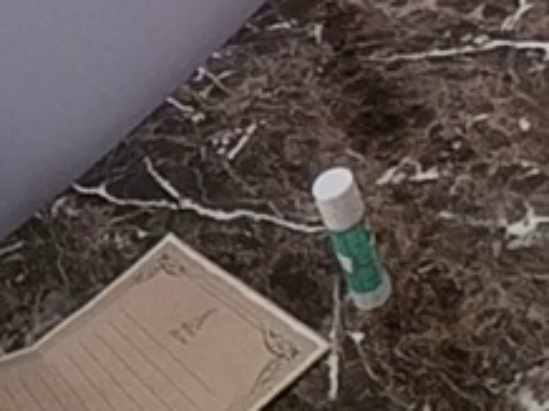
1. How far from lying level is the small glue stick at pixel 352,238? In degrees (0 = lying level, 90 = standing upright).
89 degrees
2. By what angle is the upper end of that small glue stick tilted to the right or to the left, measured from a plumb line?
Right by 1 degree
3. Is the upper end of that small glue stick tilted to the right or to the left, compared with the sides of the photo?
Left
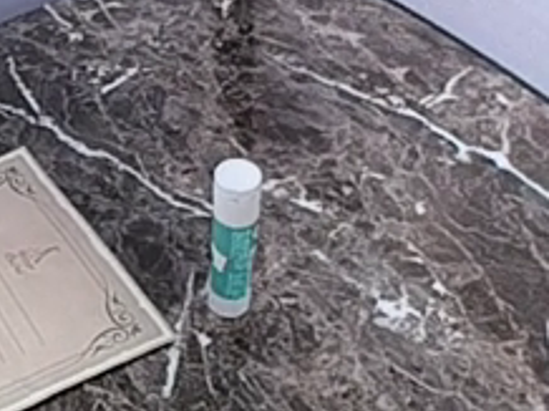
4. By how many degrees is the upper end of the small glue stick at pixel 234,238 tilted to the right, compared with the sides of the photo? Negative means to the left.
4
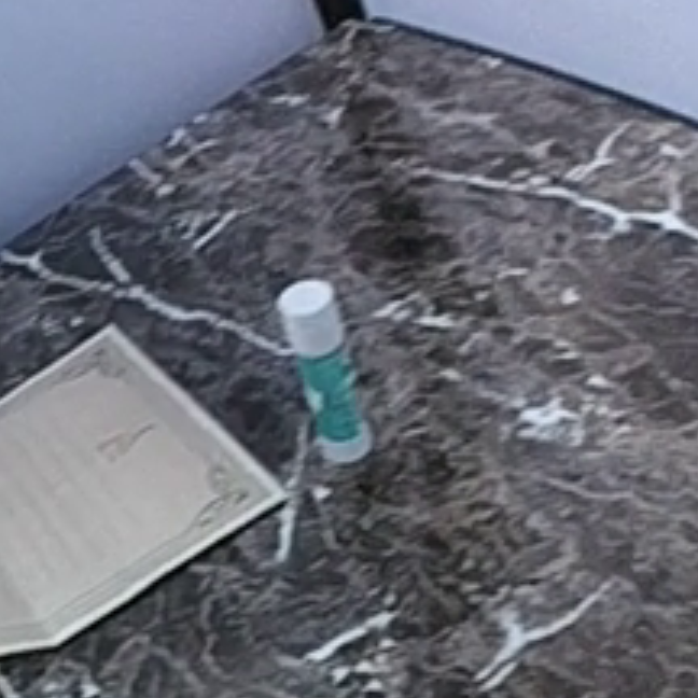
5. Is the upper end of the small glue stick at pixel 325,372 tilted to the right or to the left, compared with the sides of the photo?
Left
